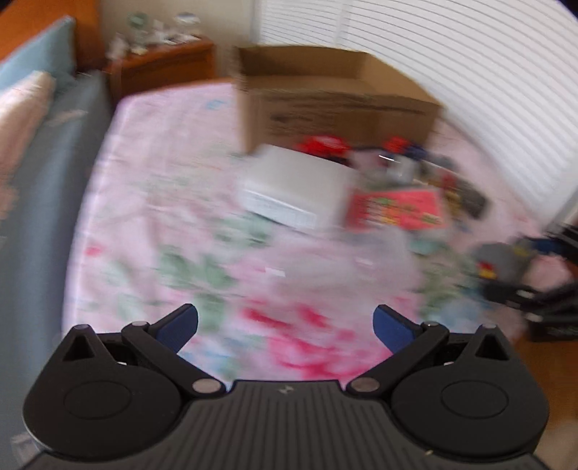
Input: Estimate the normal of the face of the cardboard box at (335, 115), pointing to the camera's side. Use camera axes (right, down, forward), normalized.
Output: [0.23, 0.77, -0.59]
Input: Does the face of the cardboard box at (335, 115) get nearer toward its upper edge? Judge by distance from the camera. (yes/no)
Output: Yes
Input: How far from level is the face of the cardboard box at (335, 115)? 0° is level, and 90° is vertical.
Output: 89°
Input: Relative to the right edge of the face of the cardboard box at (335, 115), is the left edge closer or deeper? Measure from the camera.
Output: Closer
